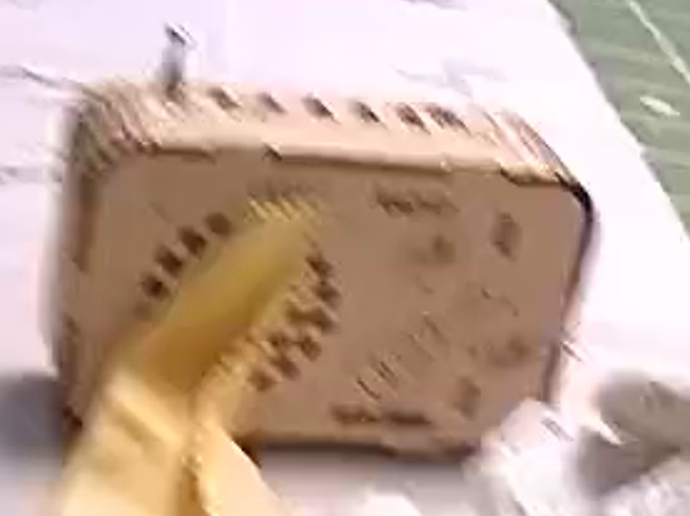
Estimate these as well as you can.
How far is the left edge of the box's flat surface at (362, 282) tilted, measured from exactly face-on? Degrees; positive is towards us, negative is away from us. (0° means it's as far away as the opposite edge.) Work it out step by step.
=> Normal (right, down, forward): x=0.23, y=0.37, z=-0.90
Result: 15
